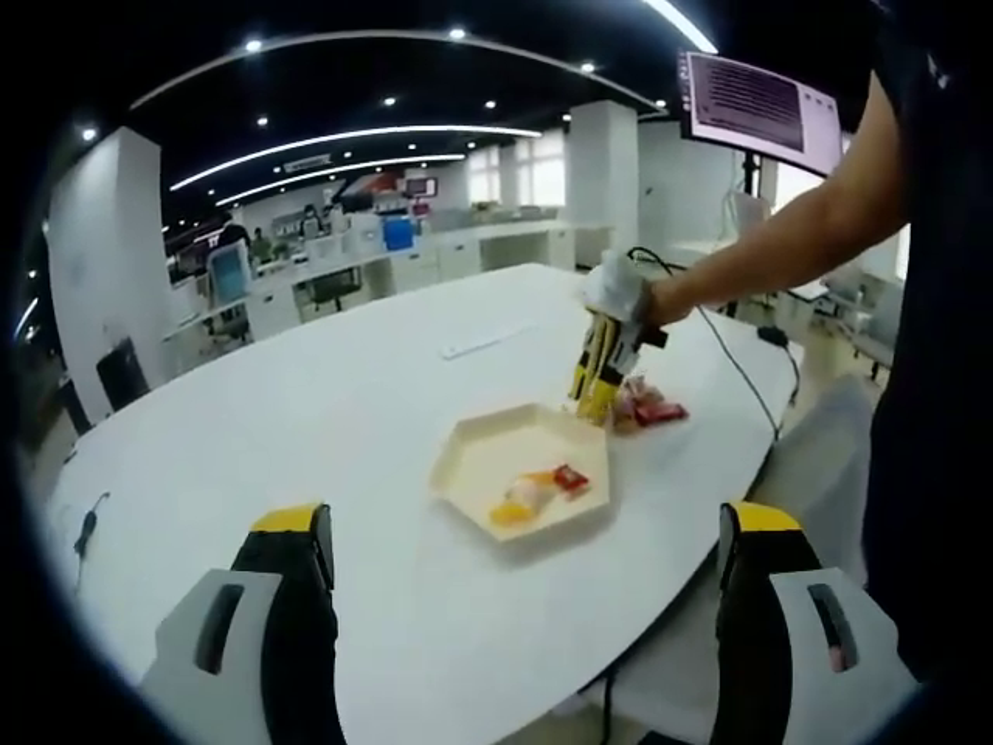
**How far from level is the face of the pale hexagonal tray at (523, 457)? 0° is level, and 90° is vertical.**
2°

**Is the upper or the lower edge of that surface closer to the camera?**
Lower

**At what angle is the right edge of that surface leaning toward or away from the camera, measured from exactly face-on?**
4° toward

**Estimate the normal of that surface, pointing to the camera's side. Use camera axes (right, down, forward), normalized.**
(-0.09, -0.88, -0.48)

